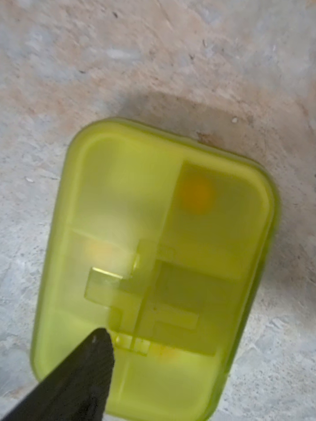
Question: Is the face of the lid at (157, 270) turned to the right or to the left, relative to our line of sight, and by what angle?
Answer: 12 deg left

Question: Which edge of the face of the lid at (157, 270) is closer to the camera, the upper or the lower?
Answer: Upper

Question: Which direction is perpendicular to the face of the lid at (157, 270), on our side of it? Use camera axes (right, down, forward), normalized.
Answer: [-0.20, 0.29, -0.94]

